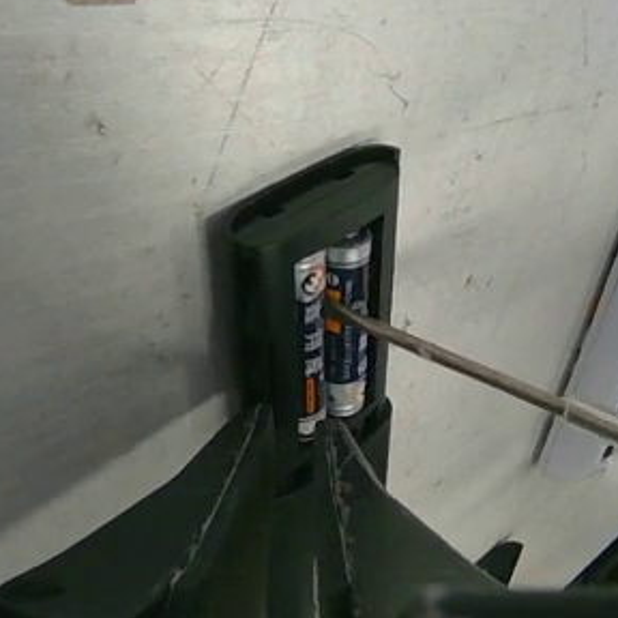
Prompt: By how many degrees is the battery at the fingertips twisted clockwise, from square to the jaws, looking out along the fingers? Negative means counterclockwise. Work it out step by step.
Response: Ends: upper [308, 252]; lower [315, 438]
Axis, lower to upper (right, down, forward): (-0.03, -0.79, -0.61)
Fingers: (0.02, -0.75, 0.66)
Result: -1

